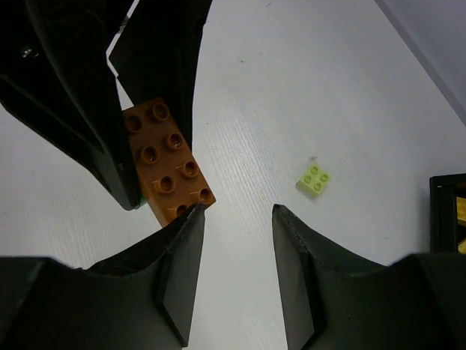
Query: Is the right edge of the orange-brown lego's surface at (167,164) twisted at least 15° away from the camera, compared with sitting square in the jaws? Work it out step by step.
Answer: Normal (right, down, forward): [0.55, -0.11, -0.82]
Line between the fingertips: [1.00, -0.01, -0.03]
Result: Yes.
